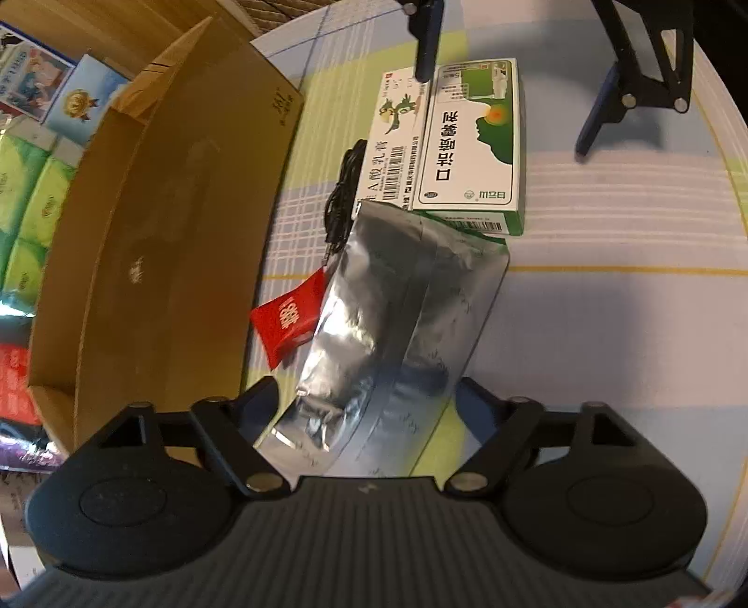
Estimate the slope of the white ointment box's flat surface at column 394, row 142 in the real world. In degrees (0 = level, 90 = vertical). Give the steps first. Normal (right, down, forward): [-0.51, -0.20, -0.84]
Up: [-0.46, -0.20, -0.86]
Result: 3 deg
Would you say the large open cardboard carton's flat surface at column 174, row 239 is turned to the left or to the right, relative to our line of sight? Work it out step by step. Normal (right, down, forward): [0.90, -0.09, -0.43]
Result: to the right
